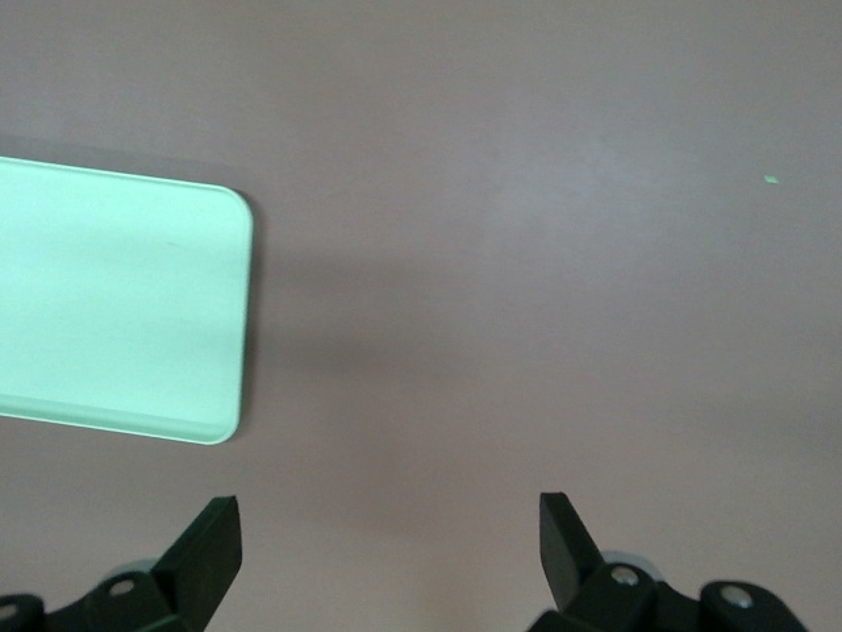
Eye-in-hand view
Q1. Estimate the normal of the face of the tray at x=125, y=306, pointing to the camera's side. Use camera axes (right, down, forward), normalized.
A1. x=-0.04, y=0.19, z=-0.98

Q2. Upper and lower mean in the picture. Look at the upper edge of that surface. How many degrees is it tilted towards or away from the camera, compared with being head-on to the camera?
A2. 12 deg towards the camera

